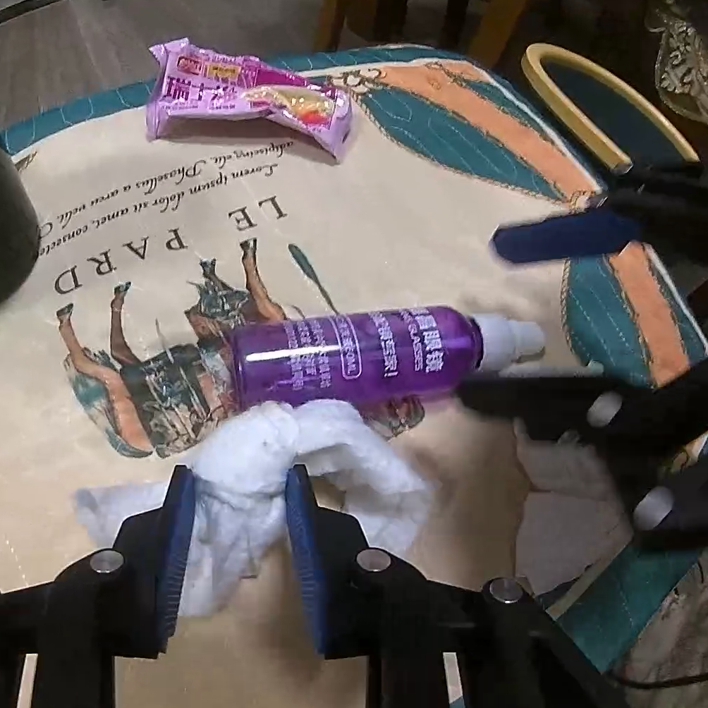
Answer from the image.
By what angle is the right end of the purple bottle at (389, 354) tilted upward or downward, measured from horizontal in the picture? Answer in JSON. {"direction": "up", "degrees": 6}
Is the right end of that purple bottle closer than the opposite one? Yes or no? No.
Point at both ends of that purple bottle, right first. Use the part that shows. (544, 338) and (233, 372)
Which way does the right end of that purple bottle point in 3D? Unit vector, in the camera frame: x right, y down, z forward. [0.93, -0.10, 0.34]
